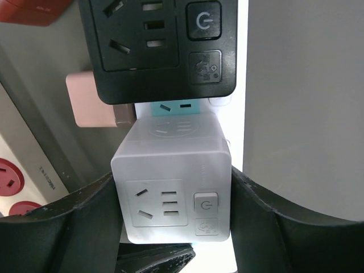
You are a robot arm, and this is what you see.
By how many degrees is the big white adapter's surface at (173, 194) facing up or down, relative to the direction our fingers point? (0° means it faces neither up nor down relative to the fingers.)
up by 27 degrees
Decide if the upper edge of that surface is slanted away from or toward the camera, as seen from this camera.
toward the camera
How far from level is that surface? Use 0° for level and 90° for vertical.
2 degrees
